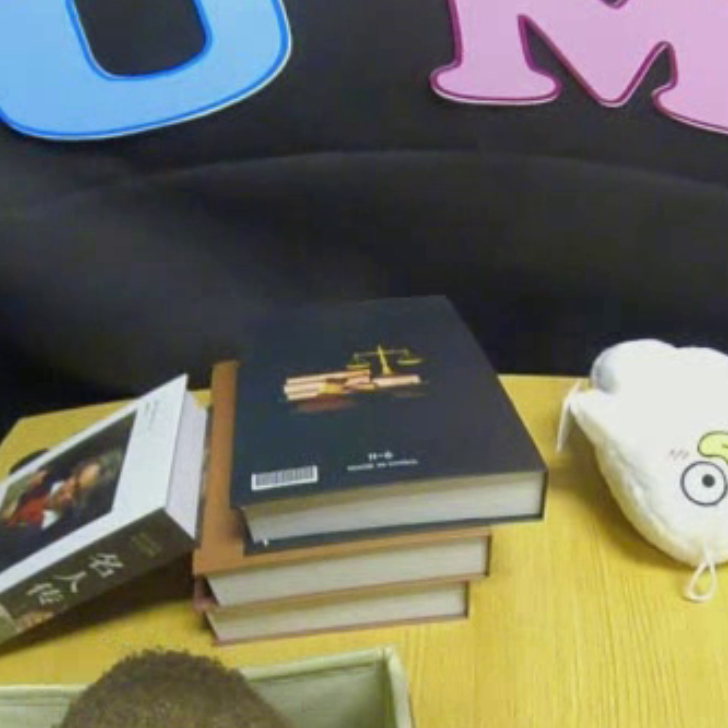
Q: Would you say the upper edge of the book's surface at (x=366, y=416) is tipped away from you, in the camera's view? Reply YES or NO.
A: YES
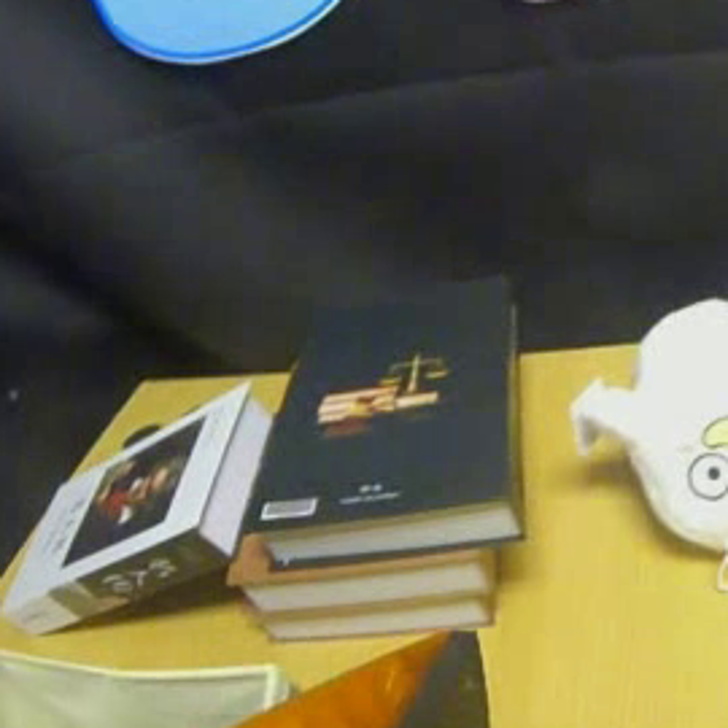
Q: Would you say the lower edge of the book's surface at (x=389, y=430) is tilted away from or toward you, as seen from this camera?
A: toward me
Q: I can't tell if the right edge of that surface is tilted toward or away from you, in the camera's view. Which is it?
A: toward me
